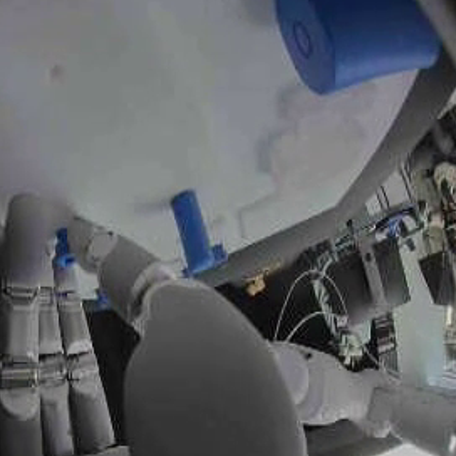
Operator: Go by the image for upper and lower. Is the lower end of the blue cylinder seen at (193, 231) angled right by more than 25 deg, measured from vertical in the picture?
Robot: no
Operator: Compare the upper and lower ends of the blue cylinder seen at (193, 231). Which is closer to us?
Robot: the lower end
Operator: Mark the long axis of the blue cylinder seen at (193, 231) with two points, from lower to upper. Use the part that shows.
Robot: (203, 270) and (182, 192)
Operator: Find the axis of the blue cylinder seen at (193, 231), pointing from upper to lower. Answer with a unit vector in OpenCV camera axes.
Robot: (0.32, 0.86, -0.40)
